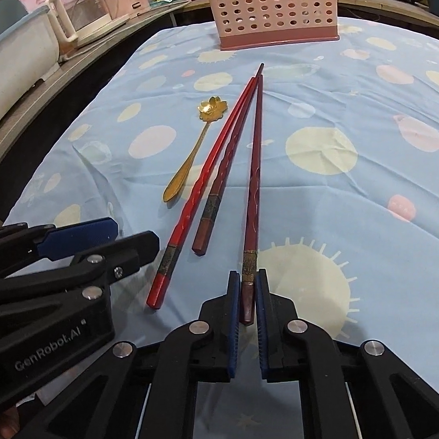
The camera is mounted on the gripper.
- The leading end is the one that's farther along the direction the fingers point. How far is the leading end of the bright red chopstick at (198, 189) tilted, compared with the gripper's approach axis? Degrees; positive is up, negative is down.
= 46
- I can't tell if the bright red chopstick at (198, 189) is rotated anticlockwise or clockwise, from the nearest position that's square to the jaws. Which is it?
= Clockwise
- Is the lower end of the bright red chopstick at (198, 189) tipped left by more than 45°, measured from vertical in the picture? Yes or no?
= No
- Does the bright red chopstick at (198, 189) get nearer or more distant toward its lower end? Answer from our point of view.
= Nearer
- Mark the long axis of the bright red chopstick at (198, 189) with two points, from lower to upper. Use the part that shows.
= (152, 308) and (254, 75)
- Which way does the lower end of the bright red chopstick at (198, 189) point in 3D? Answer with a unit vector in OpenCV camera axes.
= [-0.30, 0.85, -0.44]
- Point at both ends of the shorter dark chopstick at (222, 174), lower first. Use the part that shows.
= (197, 255) and (250, 94)
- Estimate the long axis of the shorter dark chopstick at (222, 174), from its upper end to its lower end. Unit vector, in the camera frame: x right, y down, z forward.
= [-0.24, 0.85, -0.47]
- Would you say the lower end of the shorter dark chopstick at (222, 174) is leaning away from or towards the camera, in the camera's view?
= Towards the camera
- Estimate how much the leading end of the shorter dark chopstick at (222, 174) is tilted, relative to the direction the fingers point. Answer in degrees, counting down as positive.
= -45
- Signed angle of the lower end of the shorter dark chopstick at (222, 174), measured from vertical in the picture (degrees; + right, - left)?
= -18
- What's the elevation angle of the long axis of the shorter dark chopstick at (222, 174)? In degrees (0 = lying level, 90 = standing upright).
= 2°
